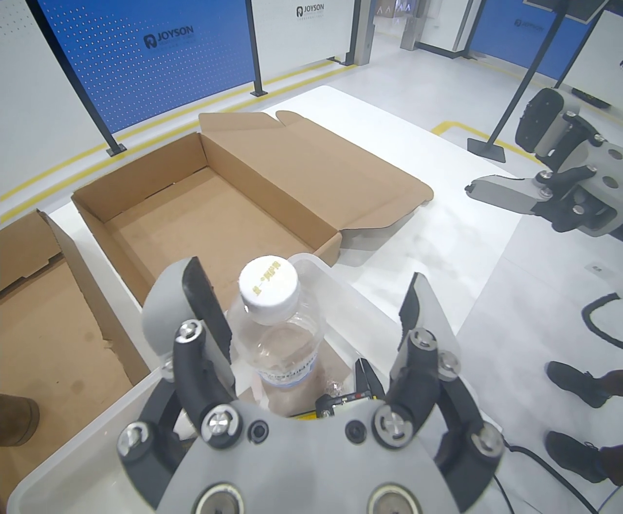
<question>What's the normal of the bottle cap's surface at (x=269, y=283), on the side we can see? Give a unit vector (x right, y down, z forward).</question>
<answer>(0.08, -0.53, -0.84)</answer>
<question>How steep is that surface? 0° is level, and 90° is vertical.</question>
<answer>2 deg</answer>
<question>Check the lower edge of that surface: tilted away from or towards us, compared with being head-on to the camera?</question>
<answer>towards</answer>
